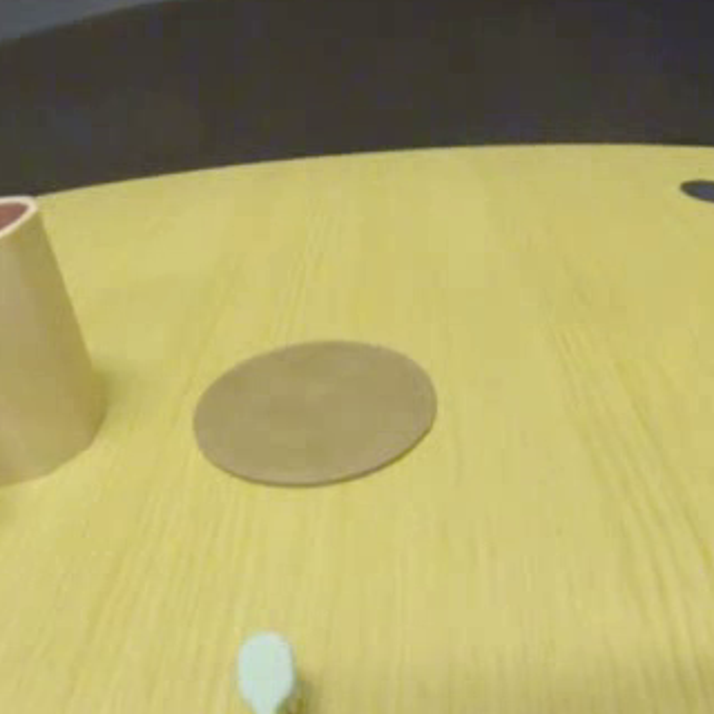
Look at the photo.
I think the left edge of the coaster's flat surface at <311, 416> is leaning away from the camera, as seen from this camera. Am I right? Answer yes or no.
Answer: Yes
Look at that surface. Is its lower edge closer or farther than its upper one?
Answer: Closer
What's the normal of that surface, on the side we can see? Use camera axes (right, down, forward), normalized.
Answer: [-0.08, -0.84, -0.54]
